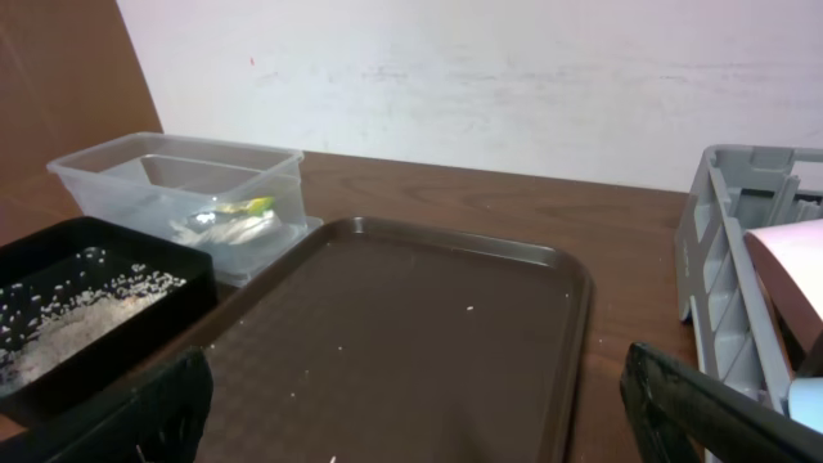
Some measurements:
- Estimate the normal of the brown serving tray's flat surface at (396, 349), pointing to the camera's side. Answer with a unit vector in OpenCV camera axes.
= (-0.08, -0.86, -0.50)
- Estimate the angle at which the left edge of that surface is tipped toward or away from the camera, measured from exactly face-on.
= 8 degrees away from the camera
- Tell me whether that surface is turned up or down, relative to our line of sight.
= Up
